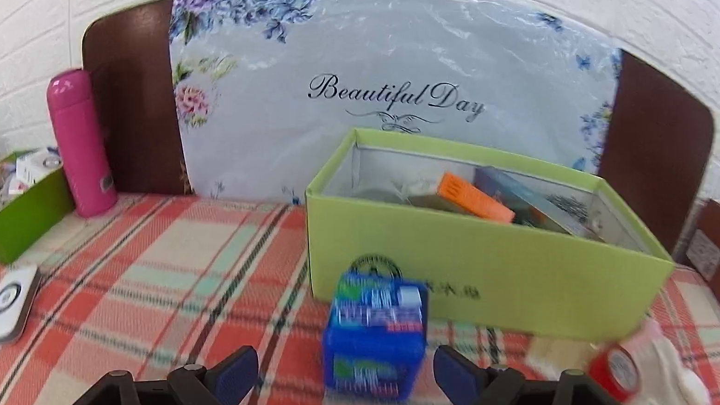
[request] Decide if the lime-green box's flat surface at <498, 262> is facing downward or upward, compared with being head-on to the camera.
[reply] Down
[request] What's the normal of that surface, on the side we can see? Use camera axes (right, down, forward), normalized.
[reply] [-0.17, 0.48, -0.86]
